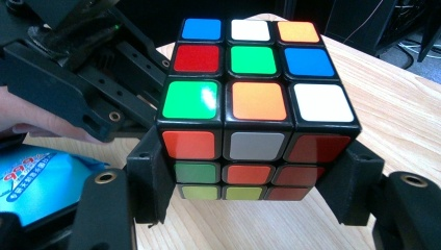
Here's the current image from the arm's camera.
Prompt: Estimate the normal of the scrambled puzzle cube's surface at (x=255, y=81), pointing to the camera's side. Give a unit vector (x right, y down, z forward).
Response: [-0.02, -0.57, -0.82]

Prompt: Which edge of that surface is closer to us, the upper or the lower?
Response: Lower

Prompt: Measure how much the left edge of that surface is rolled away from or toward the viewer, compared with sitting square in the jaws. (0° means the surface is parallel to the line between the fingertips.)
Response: 2° away

